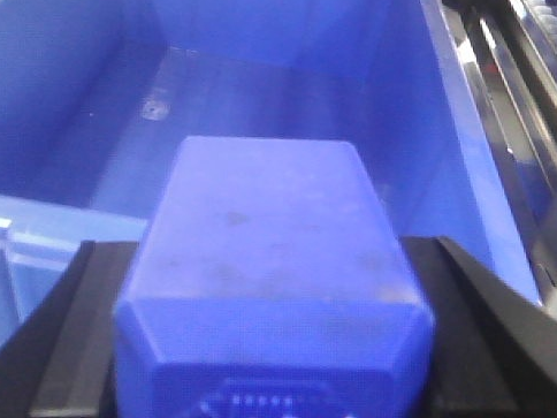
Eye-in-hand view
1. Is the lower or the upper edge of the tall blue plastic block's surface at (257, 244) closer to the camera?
Lower.
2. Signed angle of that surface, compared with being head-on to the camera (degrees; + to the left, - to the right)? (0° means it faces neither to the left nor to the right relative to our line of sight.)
-4
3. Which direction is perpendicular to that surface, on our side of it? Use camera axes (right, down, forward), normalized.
x=0.05, y=-0.86, z=-0.51
